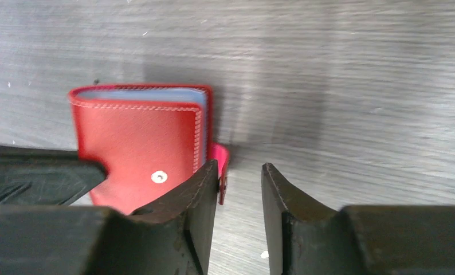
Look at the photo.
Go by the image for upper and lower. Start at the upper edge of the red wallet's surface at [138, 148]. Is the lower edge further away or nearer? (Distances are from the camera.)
Further away
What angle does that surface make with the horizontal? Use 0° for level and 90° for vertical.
27 degrees
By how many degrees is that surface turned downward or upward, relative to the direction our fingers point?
Up by 25 degrees
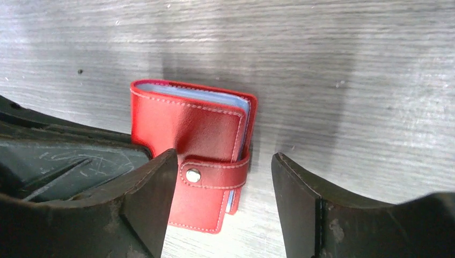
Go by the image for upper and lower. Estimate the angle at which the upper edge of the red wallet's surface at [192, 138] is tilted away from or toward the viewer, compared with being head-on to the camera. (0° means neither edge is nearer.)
Toward by 24 degrees
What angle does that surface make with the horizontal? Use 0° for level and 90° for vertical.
13 degrees
